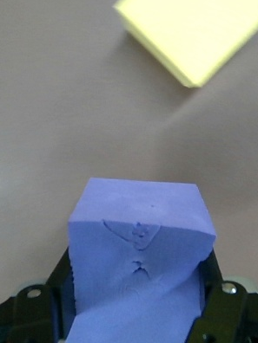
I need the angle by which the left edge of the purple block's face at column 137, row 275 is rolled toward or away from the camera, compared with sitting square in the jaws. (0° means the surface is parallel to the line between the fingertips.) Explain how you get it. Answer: Normal (right, down, forward): (-0.03, 0.25, -0.97)
Line between the fingertips: (1.00, -0.01, -0.09)
Result: toward the camera by 3 degrees
